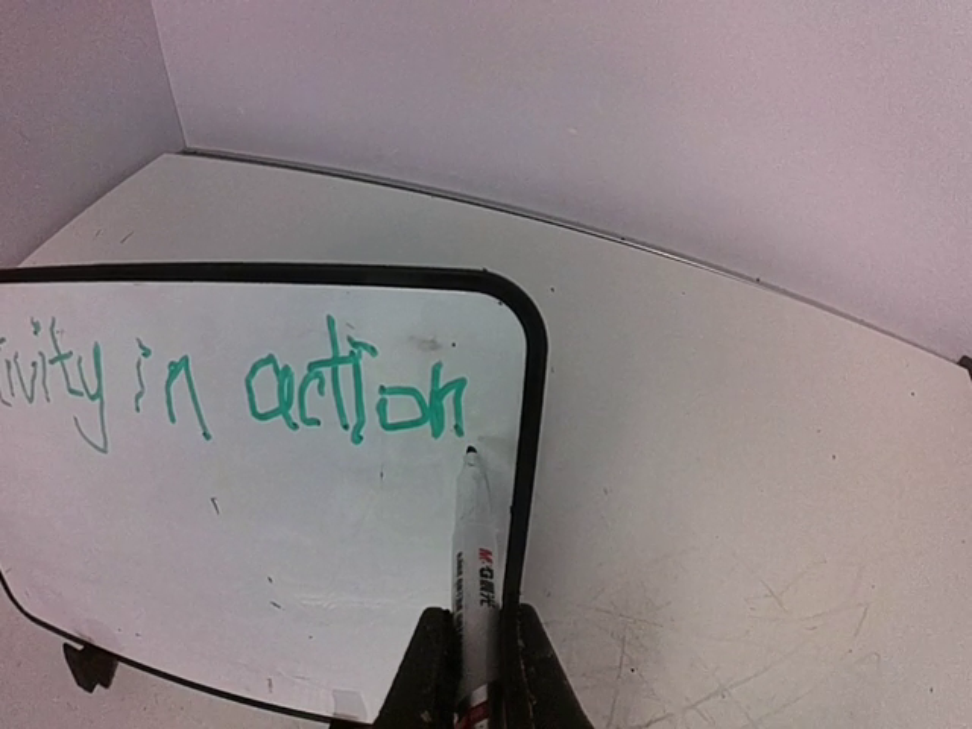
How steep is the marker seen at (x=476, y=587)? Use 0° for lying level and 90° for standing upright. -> 27 deg
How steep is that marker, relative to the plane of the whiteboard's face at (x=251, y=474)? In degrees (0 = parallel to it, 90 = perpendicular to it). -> 83 deg
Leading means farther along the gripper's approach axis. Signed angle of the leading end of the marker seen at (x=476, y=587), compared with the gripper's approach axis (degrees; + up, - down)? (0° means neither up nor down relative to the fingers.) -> -5
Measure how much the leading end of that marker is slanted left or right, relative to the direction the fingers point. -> left by 1 deg
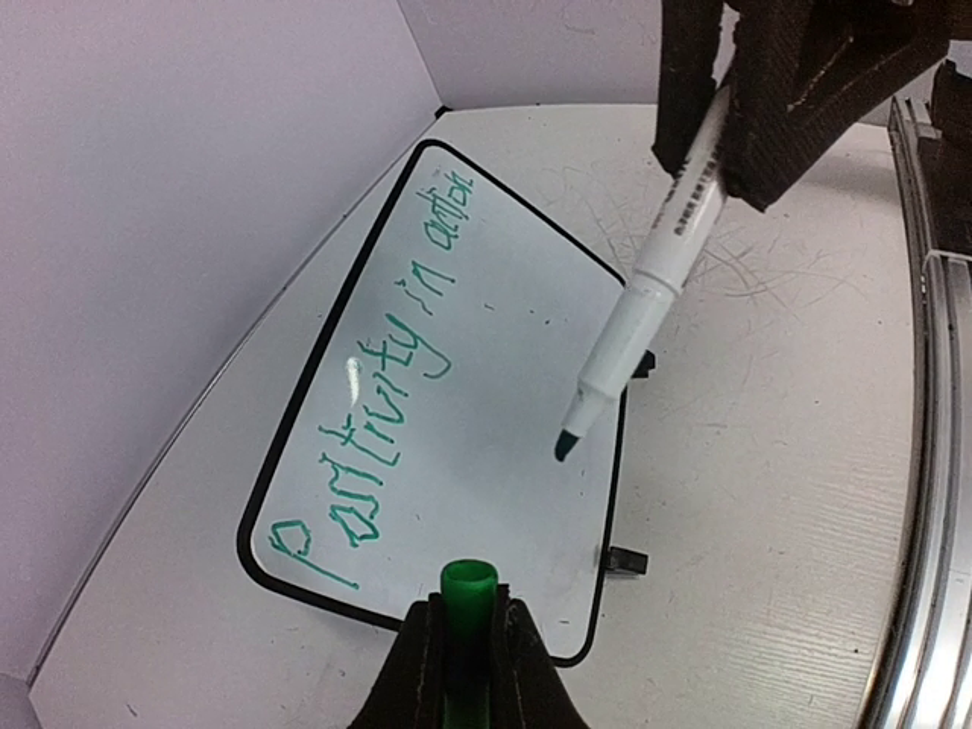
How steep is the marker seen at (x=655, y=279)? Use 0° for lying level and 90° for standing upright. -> 29 deg
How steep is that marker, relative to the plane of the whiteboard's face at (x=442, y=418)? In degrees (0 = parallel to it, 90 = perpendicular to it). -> 41 deg
